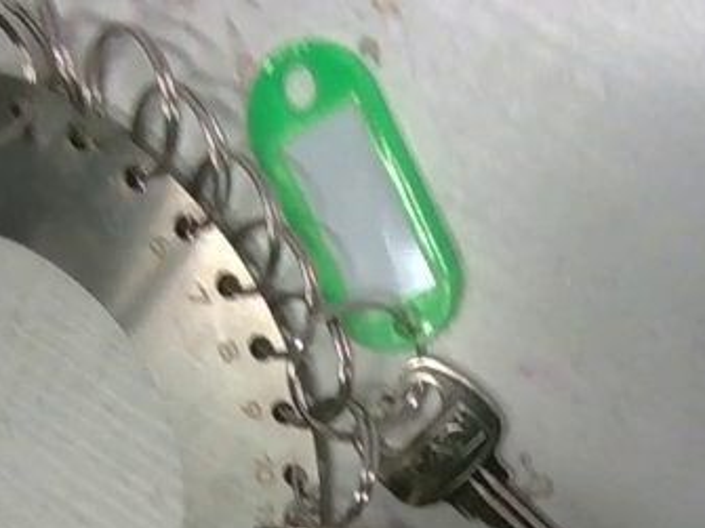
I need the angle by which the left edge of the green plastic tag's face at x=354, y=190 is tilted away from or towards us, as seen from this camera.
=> 20° away from us
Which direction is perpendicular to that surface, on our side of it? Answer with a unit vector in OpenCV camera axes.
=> (-0.35, 0.12, -0.93)
